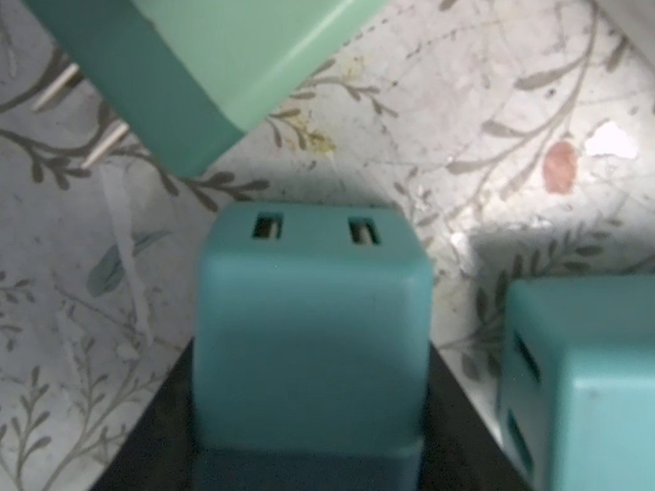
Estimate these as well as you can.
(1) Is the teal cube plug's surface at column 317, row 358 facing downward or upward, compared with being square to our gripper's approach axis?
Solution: Up.
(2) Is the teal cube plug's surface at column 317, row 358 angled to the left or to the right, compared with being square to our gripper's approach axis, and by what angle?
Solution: 1° left.
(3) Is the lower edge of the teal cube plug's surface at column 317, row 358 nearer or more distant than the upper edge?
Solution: More distant.
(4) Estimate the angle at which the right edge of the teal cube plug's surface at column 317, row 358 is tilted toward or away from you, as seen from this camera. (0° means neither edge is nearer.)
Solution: 1° away.
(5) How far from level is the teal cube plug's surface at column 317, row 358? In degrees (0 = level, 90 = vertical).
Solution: 5°.
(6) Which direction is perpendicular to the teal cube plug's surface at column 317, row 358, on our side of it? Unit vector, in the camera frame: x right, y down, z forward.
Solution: [0.04, 0.37, -0.93]
